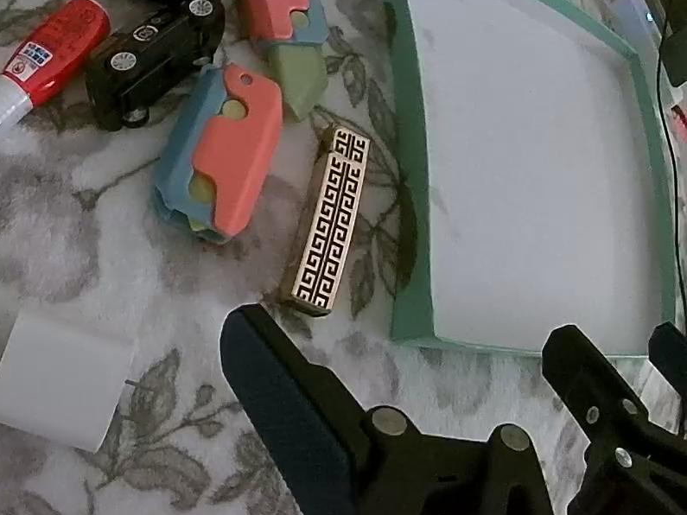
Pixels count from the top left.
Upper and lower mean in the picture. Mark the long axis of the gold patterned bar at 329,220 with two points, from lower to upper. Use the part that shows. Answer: 305,313 and 347,126
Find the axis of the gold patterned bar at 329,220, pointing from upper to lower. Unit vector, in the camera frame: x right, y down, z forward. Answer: (-0.21, 0.92, -0.33)
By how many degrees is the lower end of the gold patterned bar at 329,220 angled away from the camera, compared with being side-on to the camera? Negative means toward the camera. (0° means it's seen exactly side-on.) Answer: -23
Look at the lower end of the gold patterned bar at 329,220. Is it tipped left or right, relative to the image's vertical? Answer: left
